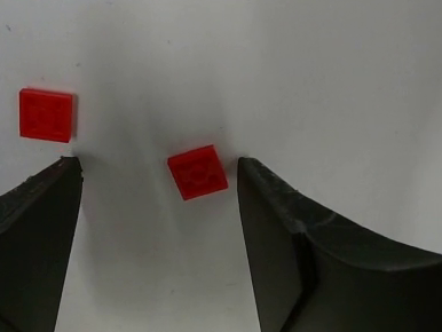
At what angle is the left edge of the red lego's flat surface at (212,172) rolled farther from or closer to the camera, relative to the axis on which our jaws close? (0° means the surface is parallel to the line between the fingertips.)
farther by 2°
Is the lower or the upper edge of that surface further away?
lower
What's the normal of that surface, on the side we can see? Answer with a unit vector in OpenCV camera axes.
[0.07, 0.50, -0.86]
